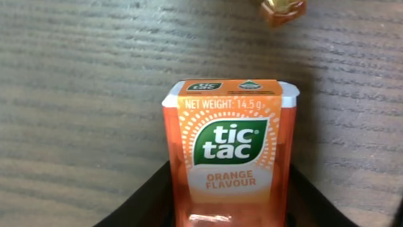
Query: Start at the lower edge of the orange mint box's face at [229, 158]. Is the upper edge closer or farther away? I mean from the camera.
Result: closer
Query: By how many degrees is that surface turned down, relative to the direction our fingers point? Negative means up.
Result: -12
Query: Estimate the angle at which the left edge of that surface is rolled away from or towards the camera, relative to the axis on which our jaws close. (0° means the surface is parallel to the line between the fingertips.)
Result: towards by 4 degrees
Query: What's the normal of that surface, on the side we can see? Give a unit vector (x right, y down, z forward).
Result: x=-0.09, y=0.36, z=-0.93
